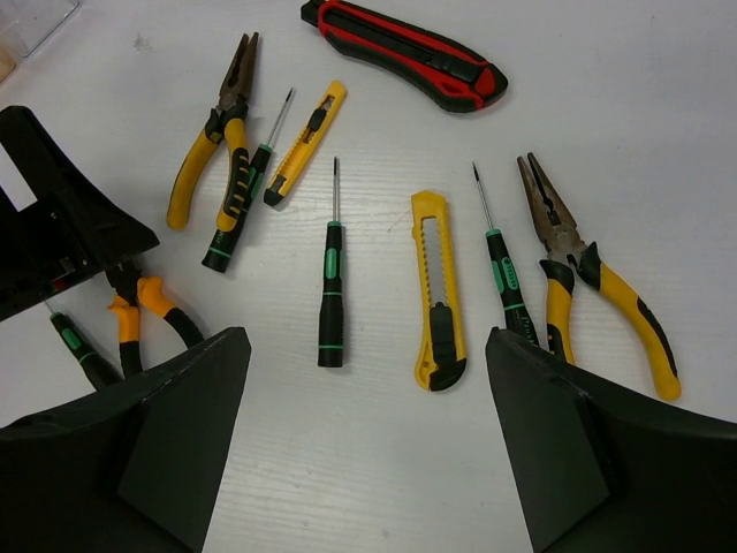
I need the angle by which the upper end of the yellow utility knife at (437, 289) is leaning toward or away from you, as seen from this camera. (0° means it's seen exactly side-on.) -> away by 8°
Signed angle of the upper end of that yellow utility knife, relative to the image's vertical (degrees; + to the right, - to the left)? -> -5
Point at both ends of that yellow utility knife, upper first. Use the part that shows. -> (428, 190) and (446, 390)
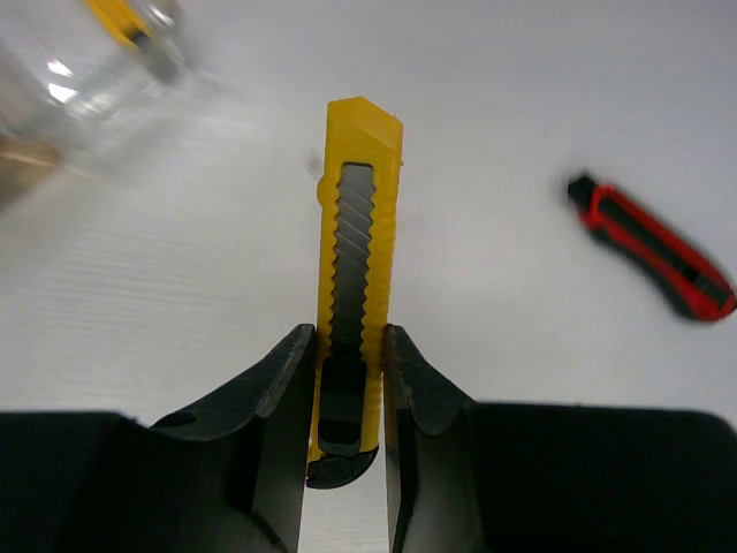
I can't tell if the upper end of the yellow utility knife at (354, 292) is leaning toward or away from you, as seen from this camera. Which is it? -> toward
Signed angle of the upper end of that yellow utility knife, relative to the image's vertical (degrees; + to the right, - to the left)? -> 3
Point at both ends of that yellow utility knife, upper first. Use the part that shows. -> (365, 97) and (342, 489)
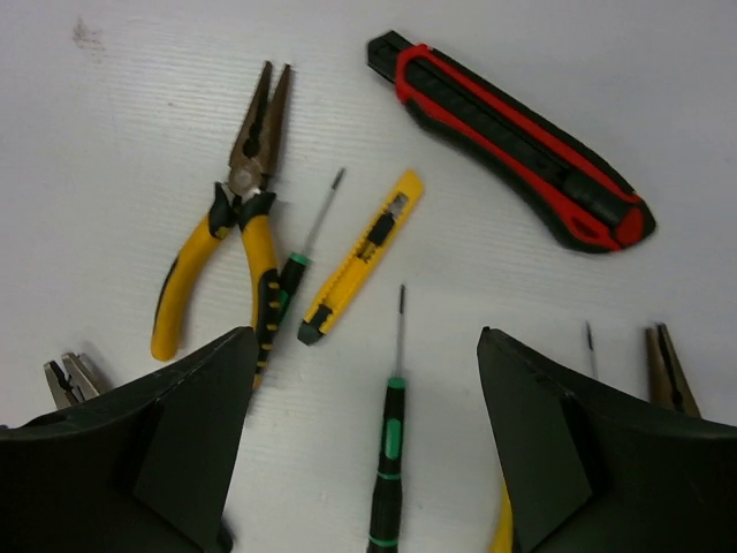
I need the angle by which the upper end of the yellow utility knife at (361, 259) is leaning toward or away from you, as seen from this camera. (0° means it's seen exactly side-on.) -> toward by 4°
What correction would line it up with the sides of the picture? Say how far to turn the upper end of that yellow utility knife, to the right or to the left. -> turn it left by 34°
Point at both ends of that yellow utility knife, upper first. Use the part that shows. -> (419, 175) and (304, 343)
